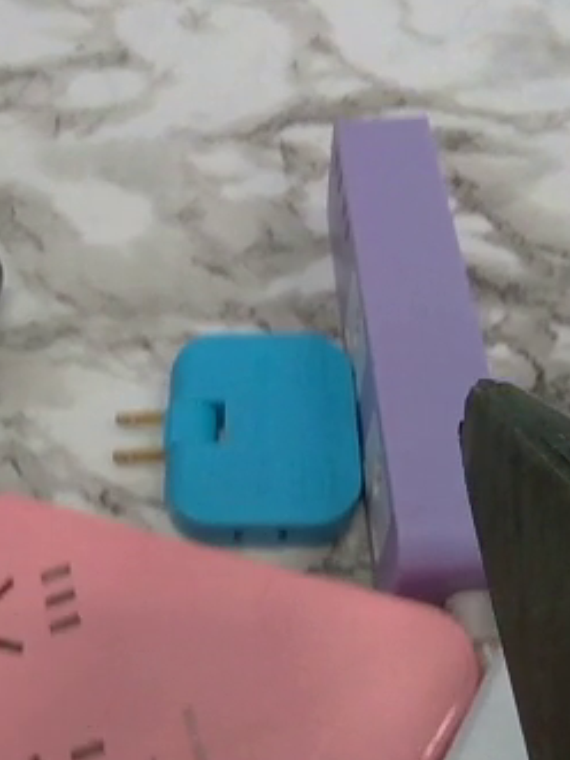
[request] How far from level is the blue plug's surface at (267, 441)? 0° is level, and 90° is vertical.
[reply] 2°
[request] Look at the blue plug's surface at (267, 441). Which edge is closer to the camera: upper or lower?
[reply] Lower
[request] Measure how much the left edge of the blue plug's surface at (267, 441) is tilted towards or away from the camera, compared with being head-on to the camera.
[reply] Away by 1°
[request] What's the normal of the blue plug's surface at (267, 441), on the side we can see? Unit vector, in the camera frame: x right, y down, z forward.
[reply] (0.01, -0.53, -0.85)
